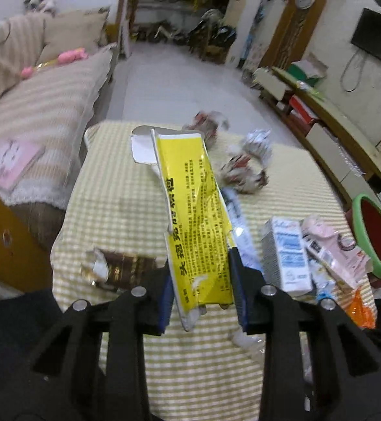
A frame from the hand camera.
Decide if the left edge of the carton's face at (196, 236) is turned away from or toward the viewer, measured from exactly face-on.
Toward.
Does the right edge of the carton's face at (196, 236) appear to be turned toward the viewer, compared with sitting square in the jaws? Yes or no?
No.
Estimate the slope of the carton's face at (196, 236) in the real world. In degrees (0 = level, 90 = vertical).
25 degrees.
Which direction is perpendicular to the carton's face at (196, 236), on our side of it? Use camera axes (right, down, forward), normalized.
x=0.44, y=-0.20, z=-0.88
